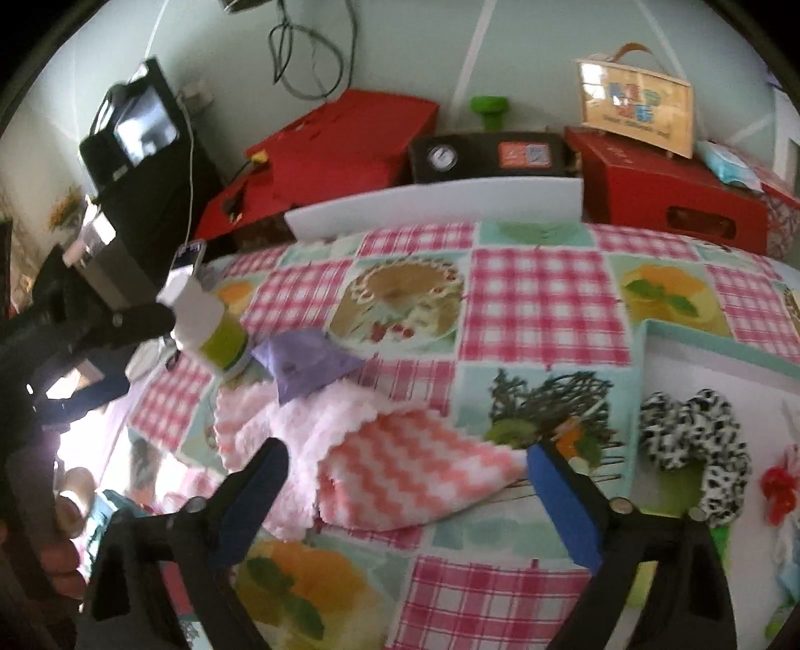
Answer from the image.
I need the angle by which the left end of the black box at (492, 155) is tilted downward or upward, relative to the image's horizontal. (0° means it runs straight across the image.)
2 deg downward
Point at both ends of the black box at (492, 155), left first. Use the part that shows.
(409, 164) and (575, 157)
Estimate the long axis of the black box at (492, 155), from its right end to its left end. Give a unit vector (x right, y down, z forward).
x=-0.96, y=0.06, z=0.26
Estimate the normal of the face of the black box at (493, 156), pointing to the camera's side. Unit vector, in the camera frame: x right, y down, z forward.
x=-0.20, y=0.47, z=-0.86
